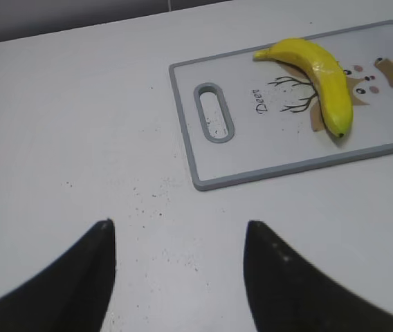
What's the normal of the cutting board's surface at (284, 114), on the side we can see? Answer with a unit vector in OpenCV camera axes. (-0.07, -0.55, -0.83)
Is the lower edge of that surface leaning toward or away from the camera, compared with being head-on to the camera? toward
